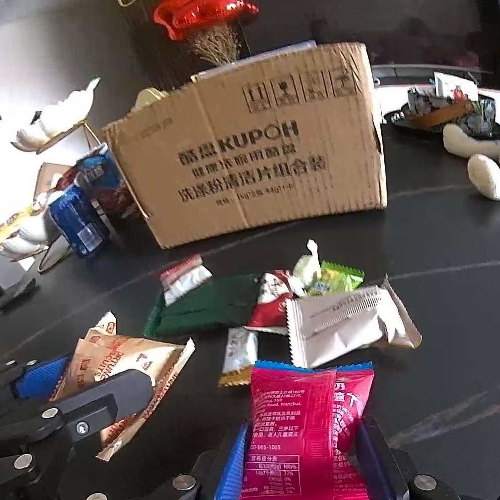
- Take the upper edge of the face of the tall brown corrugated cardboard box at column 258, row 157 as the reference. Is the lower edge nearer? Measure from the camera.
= no
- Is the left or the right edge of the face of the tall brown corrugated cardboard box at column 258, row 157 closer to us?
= the right edge
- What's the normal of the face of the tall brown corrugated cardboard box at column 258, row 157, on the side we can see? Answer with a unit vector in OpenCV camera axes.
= x=-0.17, y=0.60, z=-0.78
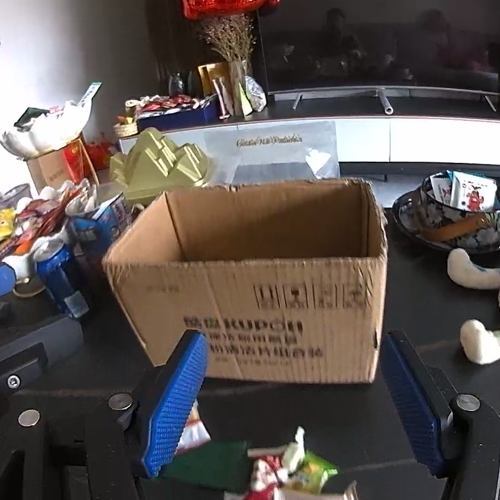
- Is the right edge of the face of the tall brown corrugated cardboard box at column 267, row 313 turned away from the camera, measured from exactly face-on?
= no
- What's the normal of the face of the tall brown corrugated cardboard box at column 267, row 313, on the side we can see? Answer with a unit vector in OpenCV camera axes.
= x=-0.21, y=0.57, z=-0.79
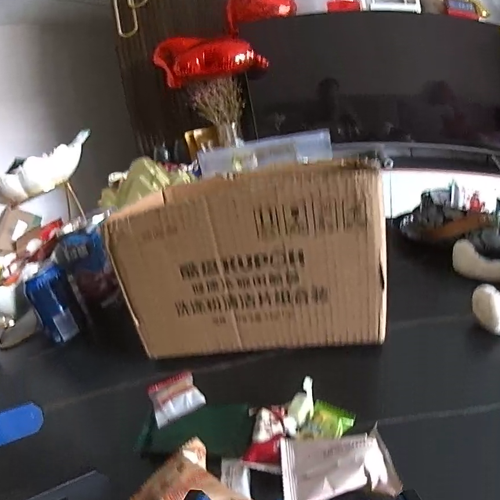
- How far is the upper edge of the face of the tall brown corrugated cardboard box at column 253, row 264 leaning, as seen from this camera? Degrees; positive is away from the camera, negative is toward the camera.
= -24
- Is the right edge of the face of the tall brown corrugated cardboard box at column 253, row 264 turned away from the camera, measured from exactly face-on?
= no
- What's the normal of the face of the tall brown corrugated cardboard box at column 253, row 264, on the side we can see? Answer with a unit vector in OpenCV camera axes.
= x=-0.18, y=0.36, z=-0.91
